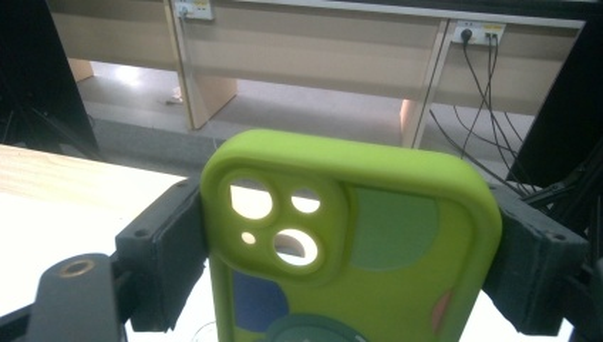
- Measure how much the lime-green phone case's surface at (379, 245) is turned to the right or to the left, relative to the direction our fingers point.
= Left by 10 degrees
